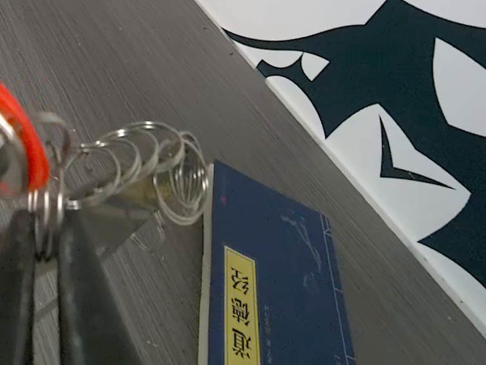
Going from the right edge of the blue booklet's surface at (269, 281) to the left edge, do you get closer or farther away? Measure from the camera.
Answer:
Closer
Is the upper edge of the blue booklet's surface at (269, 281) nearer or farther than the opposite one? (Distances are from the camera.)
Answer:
Farther
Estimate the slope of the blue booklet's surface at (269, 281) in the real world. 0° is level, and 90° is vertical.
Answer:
4 degrees
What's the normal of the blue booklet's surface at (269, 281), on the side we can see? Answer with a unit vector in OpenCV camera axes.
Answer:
[0.54, -0.45, -0.71]
